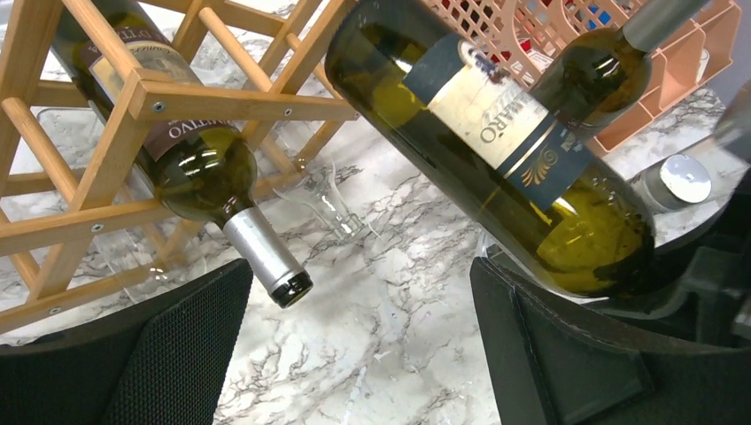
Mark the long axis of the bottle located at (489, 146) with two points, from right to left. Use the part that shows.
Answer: (642, 288) and (345, 17)
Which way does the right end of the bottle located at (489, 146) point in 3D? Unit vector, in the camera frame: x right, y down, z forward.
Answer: [0.71, 0.69, -0.11]
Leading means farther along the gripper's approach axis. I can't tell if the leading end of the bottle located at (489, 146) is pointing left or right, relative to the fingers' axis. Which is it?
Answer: left
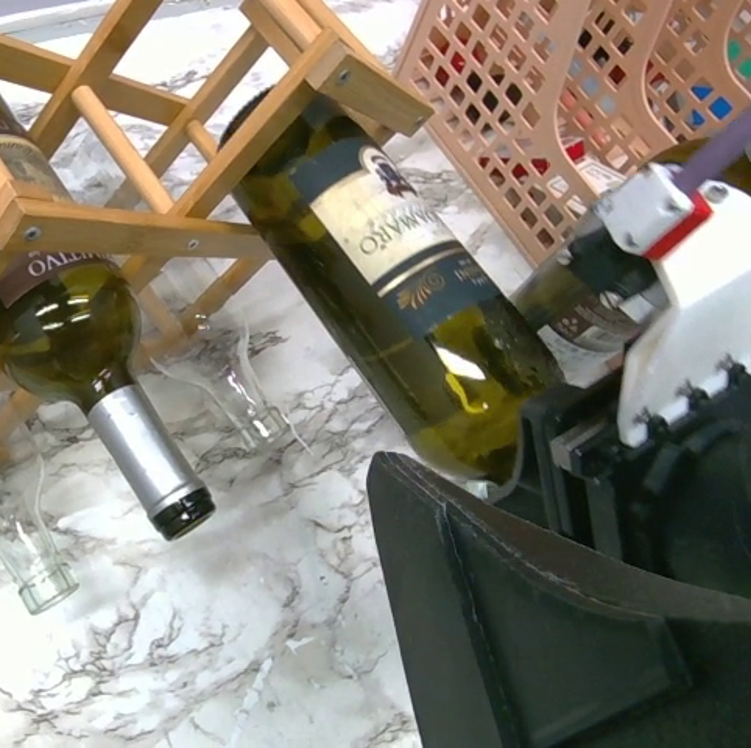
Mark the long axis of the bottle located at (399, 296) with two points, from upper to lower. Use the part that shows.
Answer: (276, 128) and (524, 469)
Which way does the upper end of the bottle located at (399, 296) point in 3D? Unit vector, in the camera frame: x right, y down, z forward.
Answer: [-0.55, -0.82, 0.16]
